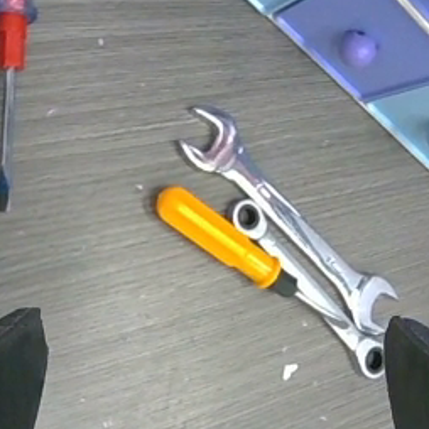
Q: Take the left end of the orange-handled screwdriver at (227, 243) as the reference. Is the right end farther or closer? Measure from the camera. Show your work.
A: Ends: right (295, 293); left (160, 194)
Axis, left to right (right, down, forward): (0.75, 0.56, 0.35)
Result: Farther
